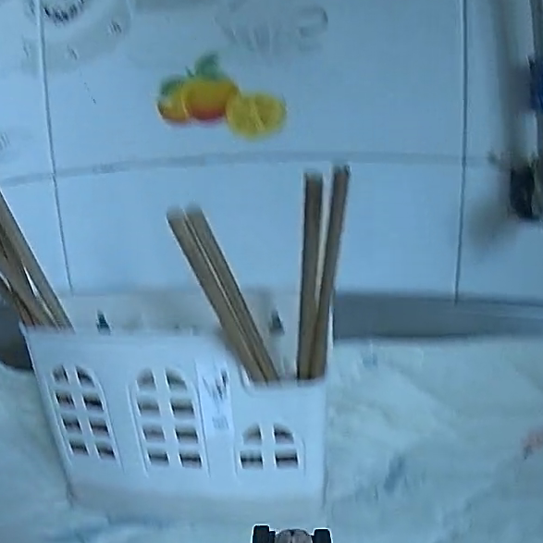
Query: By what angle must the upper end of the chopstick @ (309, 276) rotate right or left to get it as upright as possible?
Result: Turn it 4 degrees left
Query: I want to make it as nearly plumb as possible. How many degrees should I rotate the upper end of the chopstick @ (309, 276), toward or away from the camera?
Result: Turn it 28 degrees away from the camera
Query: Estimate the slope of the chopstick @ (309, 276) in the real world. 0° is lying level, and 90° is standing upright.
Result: 62 degrees
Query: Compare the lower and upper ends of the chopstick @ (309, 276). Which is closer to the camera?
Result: Upper
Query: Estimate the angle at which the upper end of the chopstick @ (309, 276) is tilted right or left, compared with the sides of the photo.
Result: 4 degrees right
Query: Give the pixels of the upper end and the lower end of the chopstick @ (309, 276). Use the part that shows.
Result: (315, 173) and (302, 380)
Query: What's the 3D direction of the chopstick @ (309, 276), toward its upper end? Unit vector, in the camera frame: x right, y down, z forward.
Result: [-0.01, -0.70, -0.71]
